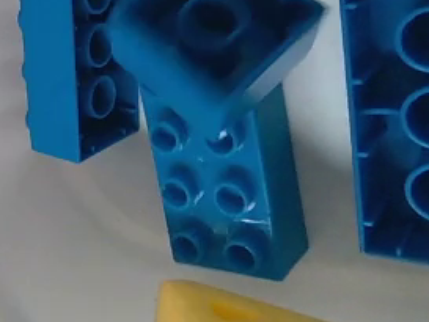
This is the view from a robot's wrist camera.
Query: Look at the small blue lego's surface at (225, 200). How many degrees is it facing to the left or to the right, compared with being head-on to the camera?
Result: Left by 30°.
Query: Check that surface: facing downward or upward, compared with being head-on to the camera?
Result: Down.
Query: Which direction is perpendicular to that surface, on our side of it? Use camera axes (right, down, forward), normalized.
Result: x=-0.47, y=0.35, z=-0.81
